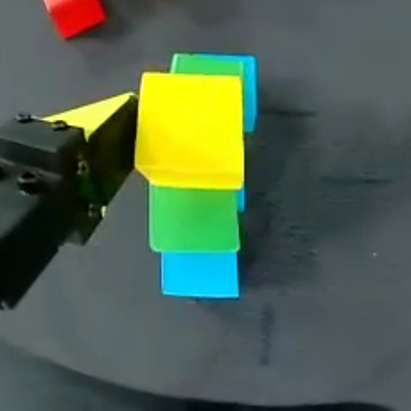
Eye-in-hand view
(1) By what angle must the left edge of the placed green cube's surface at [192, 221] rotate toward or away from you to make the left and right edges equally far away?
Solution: turn it toward me by 7 degrees
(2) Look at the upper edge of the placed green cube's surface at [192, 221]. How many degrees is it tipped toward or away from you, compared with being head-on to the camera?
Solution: away by 3 degrees
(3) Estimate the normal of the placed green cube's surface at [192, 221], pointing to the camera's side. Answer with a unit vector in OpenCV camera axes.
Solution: [-0.09, -0.09, -0.99]
